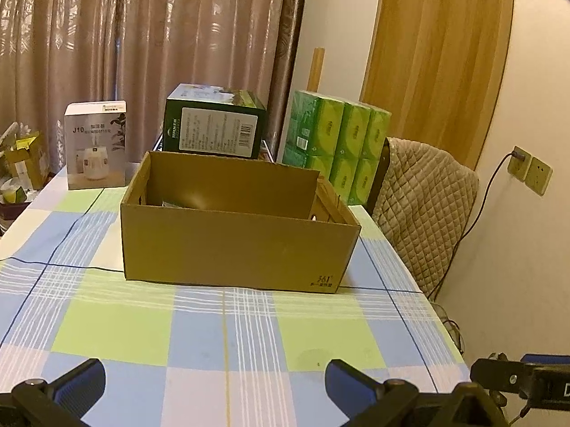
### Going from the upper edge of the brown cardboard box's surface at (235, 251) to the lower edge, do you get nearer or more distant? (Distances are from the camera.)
more distant

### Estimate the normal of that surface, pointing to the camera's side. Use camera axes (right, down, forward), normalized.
(0.19, 0.50, -0.85)

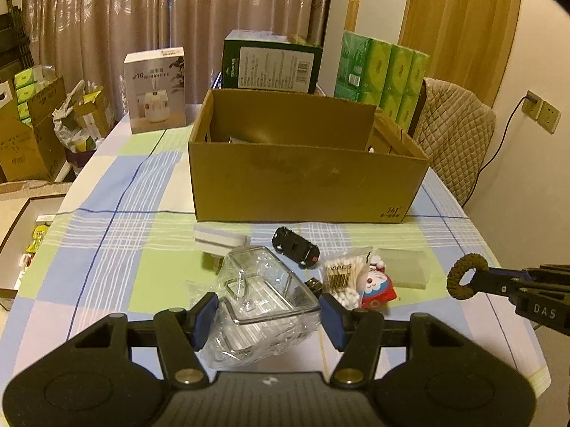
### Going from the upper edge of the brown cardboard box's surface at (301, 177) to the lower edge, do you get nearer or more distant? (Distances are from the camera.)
more distant

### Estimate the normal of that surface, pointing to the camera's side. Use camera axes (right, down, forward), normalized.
(0.12, 0.69, -0.71)

